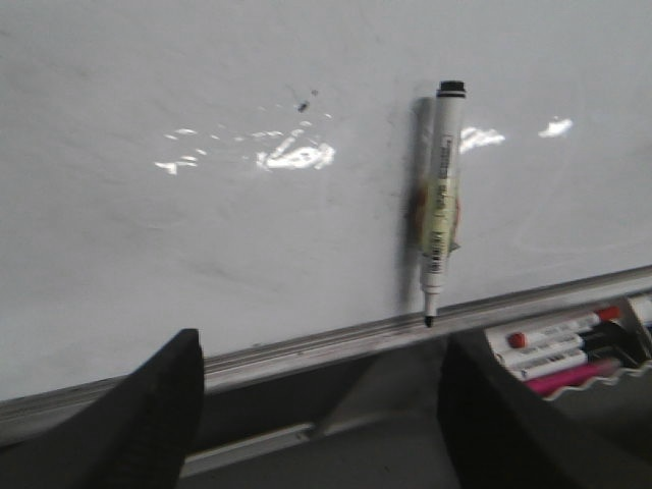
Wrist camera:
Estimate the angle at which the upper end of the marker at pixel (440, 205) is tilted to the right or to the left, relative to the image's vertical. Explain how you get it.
Ends: upper (453, 80); lower (429, 326)
Result: right by 6°
